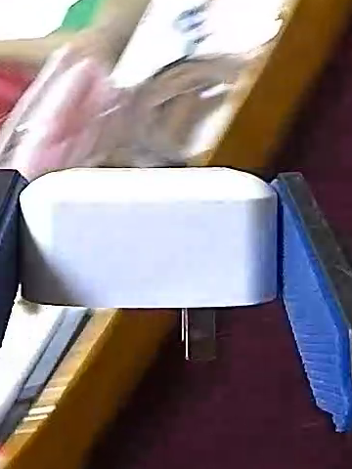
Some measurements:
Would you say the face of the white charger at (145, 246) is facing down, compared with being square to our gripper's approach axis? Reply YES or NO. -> NO
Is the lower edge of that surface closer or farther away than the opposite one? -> Farther away
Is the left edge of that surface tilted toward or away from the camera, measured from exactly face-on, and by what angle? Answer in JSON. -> {"direction": "none", "degrees": 0}
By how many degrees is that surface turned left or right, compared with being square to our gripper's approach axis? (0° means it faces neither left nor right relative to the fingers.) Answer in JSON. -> {"direction": "none", "degrees": 0}
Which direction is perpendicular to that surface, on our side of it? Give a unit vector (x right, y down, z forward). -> (0.05, 0.22, -0.98)
